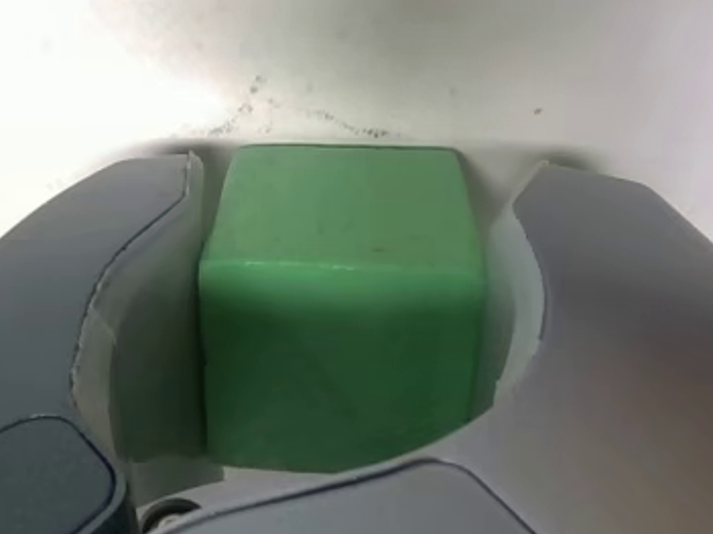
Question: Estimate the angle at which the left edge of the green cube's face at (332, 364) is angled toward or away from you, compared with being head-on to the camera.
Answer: Away from me by 2 degrees

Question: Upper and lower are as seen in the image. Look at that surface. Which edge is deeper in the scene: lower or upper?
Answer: The lower edge

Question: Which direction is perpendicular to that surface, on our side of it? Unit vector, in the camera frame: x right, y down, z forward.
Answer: (0.01, 0.45, -0.89)

